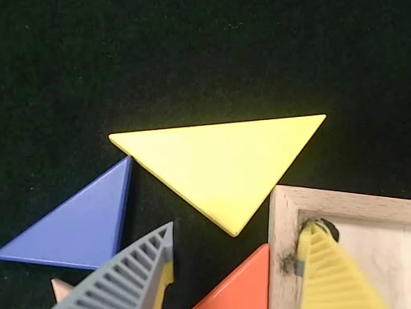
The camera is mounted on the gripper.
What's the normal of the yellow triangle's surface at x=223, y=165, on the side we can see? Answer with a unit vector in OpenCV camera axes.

x=0.07, y=-0.29, z=-0.95

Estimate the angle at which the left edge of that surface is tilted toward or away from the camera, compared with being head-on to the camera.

7 degrees toward the camera

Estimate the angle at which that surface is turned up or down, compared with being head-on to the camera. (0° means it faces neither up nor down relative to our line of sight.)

15 degrees up

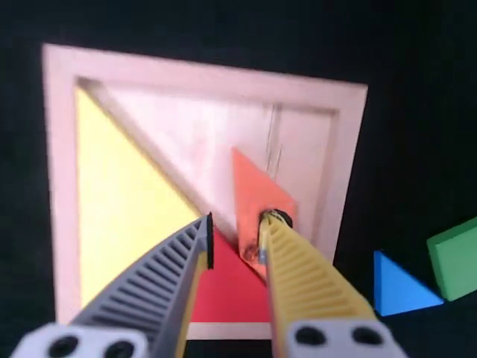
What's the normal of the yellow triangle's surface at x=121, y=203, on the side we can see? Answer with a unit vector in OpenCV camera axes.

x=0.13, y=0.26, z=-0.96

